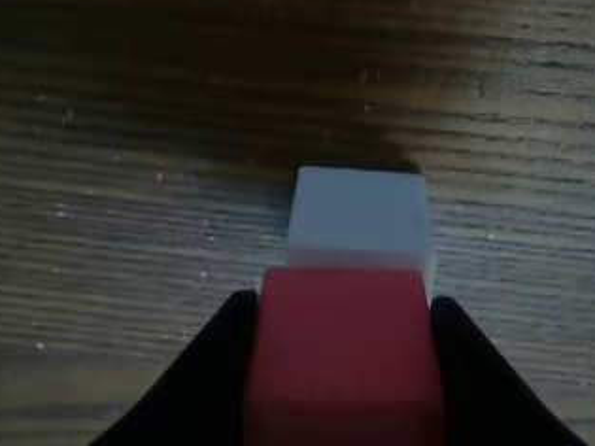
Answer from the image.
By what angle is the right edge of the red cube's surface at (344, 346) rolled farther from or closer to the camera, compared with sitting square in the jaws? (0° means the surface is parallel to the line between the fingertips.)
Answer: 2° farther from the camera
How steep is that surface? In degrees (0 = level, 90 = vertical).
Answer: 89°
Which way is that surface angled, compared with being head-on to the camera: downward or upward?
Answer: upward
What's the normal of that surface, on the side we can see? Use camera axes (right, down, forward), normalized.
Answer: x=-0.01, y=-0.80, z=-0.59
